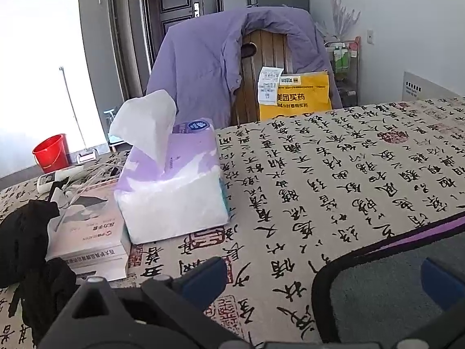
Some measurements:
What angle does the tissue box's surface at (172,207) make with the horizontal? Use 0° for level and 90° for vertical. 88 deg
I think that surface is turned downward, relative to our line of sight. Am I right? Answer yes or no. yes
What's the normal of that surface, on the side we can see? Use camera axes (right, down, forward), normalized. [0.12, 0.45, -0.88]
